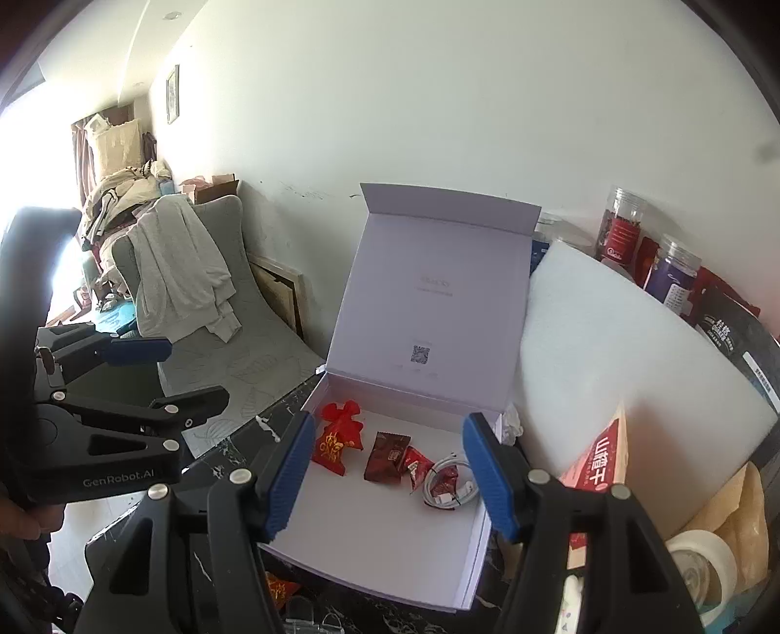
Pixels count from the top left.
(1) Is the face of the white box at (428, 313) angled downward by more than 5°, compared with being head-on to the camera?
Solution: nope
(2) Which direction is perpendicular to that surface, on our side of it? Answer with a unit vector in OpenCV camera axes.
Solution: x=-0.21, y=-0.22, z=-0.95
